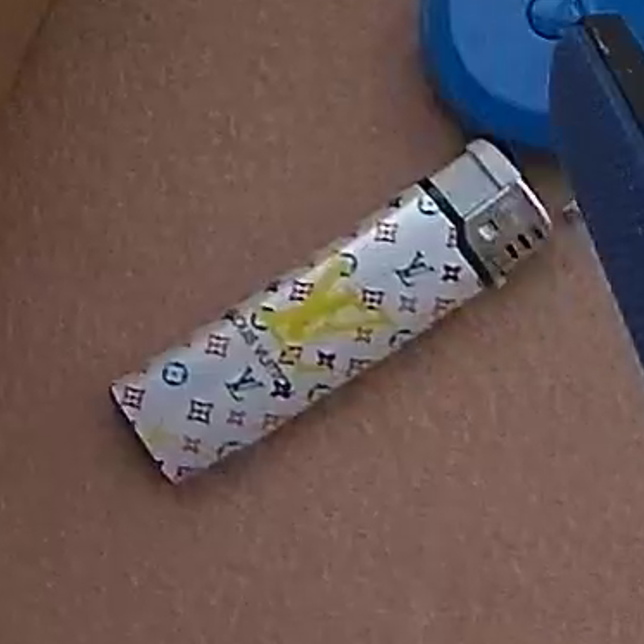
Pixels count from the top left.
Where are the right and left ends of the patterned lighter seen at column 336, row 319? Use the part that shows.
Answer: column 525, row 180 and column 138, row 445
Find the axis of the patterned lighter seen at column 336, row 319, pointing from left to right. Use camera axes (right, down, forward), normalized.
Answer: x=0.81, y=-0.58, z=-0.02
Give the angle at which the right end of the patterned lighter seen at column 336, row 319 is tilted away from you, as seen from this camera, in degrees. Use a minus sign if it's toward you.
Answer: -1
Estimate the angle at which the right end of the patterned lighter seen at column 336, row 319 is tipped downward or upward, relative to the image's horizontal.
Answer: 34 degrees upward.
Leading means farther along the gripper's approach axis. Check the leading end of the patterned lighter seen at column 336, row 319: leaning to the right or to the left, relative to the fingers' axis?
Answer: To the right.
